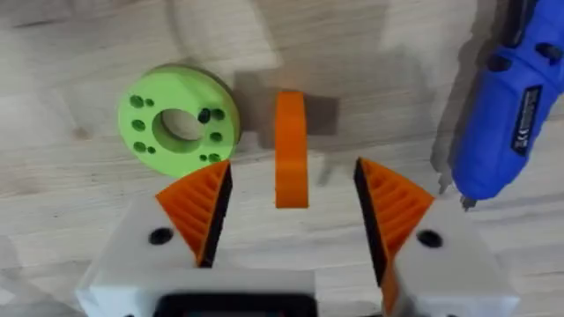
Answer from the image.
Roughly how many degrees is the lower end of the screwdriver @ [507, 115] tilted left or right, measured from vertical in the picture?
21° left.
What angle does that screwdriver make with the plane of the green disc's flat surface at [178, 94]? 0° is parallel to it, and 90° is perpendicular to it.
3°.
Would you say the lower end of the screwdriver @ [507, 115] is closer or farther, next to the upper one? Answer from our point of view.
Farther.
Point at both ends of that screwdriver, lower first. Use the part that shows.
[471, 211] and [551, 0]
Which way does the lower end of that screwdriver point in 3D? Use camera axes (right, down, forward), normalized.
x=-0.02, y=0.87, z=0.48
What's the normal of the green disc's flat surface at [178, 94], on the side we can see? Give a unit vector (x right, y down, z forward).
x=-0.02, y=0.53, z=-0.85
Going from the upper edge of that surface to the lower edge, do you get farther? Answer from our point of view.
Yes.
